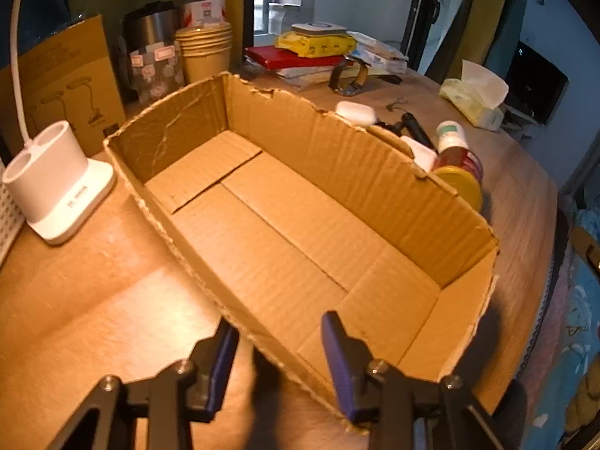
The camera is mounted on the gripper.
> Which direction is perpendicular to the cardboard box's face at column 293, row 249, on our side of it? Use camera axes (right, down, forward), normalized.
[0.10, -0.55, -0.83]
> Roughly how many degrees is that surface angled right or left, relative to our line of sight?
5° right
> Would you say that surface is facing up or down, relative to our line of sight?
Up
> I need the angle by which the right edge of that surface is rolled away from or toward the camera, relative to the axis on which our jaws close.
1° away
